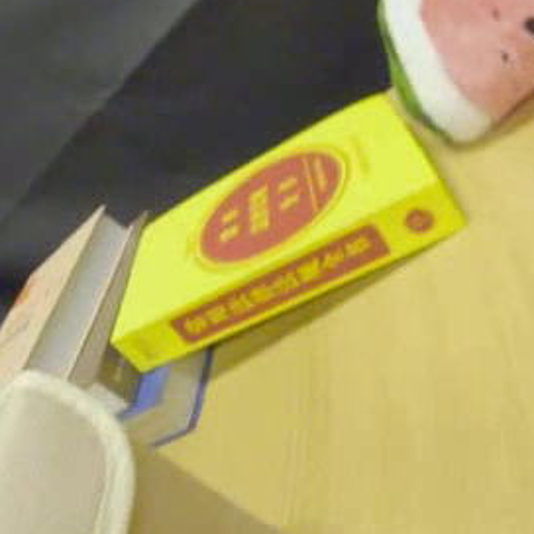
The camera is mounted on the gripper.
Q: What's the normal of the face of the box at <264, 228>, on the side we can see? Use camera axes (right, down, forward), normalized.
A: [-0.54, -0.68, -0.49]
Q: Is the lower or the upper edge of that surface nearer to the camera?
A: the lower edge
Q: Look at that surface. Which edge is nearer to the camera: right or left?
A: the right edge
